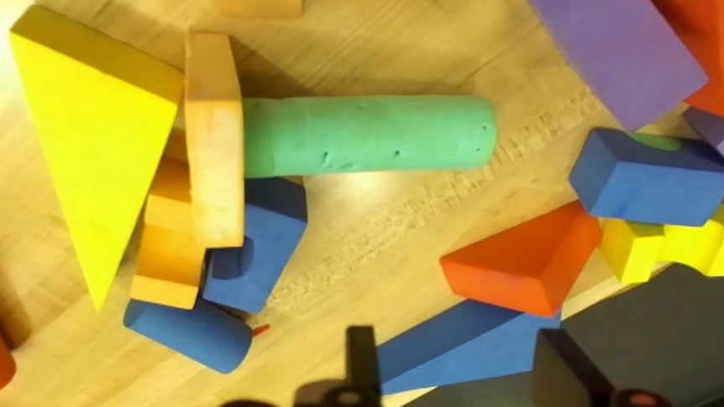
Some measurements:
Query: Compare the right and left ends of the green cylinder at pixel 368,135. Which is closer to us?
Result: The left end
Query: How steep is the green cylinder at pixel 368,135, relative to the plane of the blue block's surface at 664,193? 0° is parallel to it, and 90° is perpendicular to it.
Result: 9 degrees
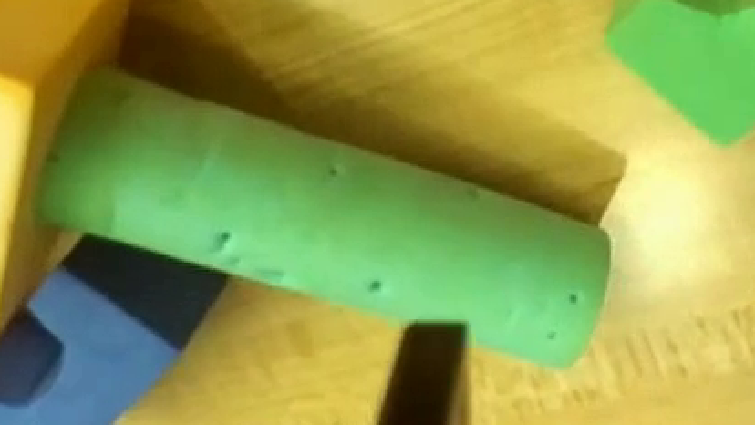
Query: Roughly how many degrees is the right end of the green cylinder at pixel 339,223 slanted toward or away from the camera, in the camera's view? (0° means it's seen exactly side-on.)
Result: 0 degrees
